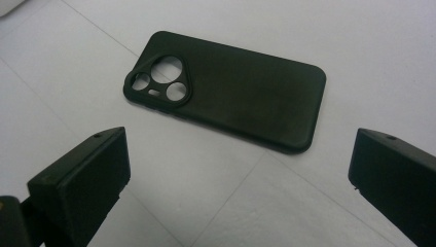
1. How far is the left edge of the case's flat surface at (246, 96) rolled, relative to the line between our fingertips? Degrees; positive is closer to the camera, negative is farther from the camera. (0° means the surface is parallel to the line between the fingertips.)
-5
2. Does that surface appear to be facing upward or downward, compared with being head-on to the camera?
Up.
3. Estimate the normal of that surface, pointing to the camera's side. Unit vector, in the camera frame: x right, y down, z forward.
(-0.08, -0.34, -0.94)
